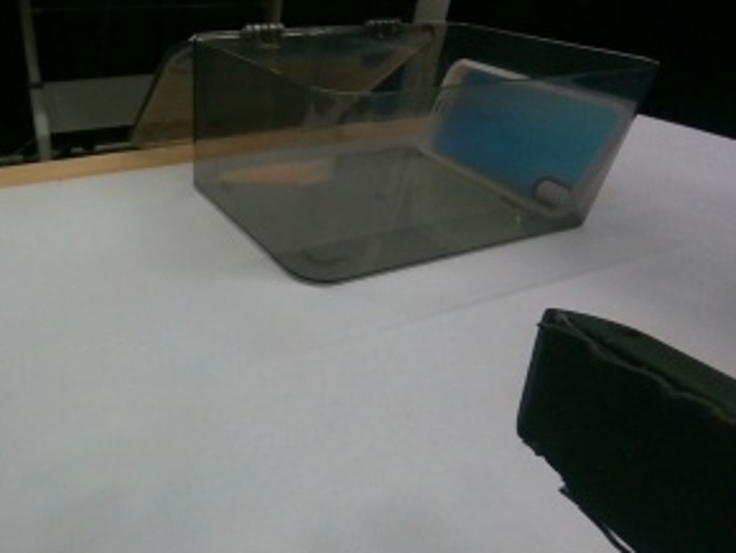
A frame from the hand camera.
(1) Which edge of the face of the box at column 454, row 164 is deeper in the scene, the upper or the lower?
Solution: The lower edge
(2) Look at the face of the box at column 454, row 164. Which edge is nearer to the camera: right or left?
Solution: The left edge
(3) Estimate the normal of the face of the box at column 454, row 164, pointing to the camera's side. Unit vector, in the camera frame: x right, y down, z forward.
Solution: x=0.59, y=0.51, z=-0.62
